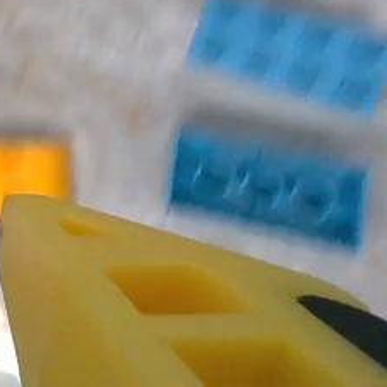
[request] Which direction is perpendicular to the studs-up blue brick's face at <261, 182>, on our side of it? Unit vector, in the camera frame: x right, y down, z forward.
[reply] x=0.01, y=0.18, z=-0.98
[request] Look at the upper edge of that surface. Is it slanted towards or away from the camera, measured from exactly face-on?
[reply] towards
